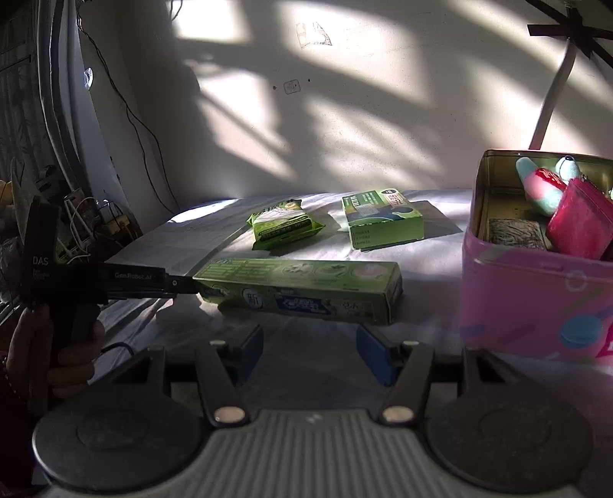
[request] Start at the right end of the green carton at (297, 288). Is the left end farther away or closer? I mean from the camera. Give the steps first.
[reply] Ends: left (194, 274); right (400, 300)
Axis, right to left (right, down, forward): [-0.86, -0.03, 0.51]
Result: farther away
